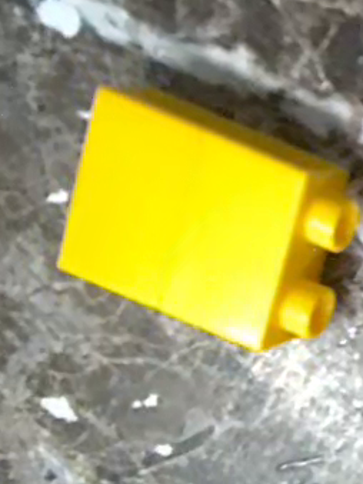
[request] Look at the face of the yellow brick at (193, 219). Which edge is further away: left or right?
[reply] the left edge
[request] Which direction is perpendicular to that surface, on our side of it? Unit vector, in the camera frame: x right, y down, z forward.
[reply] (-0.55, 0.11, -0.83)
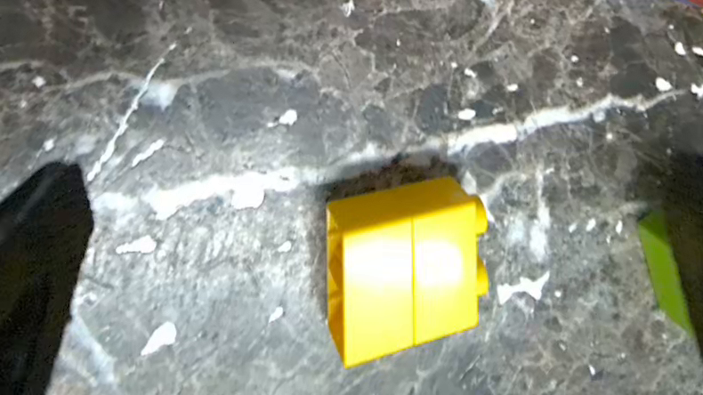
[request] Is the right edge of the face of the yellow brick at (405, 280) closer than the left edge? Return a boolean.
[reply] false
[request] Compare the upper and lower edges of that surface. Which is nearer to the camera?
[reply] the upper edge
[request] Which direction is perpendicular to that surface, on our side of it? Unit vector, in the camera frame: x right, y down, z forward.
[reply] (0.31, 0.43, -0.85)
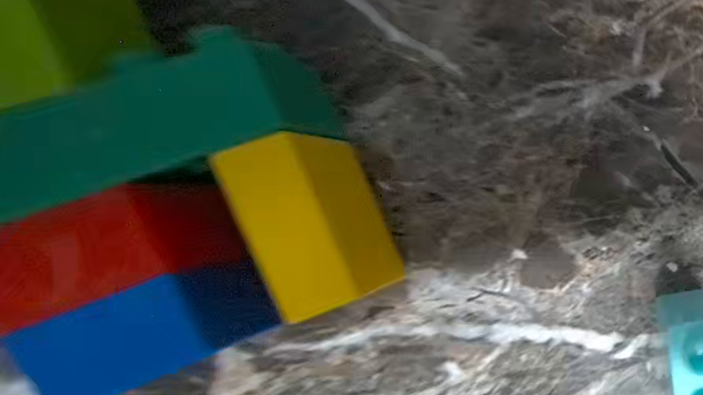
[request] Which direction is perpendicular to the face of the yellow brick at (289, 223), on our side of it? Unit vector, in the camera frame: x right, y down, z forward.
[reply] (-0.36, 0.01, -0.93)
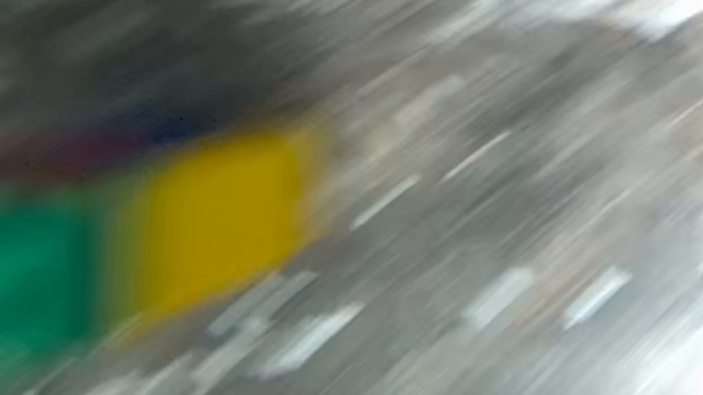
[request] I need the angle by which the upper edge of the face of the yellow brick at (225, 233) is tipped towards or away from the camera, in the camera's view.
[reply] towards the camera by 3 deg
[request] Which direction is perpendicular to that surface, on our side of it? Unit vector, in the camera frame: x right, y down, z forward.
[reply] (0.40, 0.03, -0.92)
